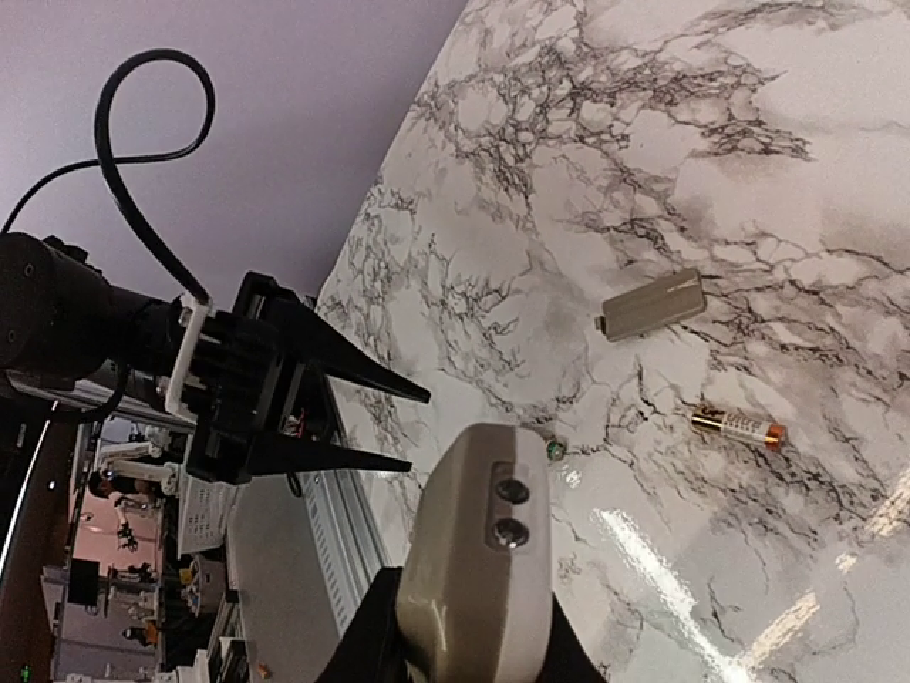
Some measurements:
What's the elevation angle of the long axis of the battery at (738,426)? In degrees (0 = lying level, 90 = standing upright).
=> 2 degrees
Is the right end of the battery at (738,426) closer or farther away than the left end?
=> closer
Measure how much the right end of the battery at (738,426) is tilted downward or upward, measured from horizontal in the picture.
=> down by 15 degrees
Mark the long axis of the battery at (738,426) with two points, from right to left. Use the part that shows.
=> (784,439) and (692,414)
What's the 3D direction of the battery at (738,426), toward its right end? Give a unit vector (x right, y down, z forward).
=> x=0.50, y=0.12, z=-0.86
